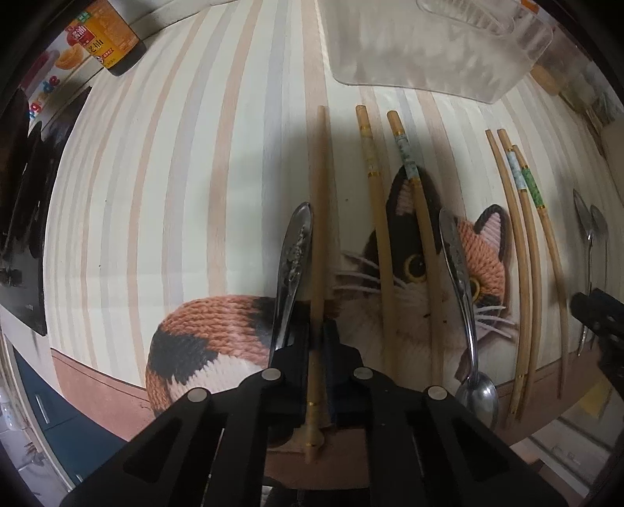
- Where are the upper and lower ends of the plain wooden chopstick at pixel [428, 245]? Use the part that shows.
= [391, 110] and [437, 385]
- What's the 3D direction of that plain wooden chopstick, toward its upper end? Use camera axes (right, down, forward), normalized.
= x=-0.15, y=-0.99, z=0.08
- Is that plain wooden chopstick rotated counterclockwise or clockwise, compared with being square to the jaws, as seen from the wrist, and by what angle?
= counterclockwise by 9 degrees
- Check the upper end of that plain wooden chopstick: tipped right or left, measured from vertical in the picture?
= left
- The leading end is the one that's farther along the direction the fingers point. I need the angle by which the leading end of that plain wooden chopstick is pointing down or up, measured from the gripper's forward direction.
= up by 73 degrees
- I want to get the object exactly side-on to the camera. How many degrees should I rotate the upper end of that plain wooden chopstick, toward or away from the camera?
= turn it toward the camera by 3 degrees
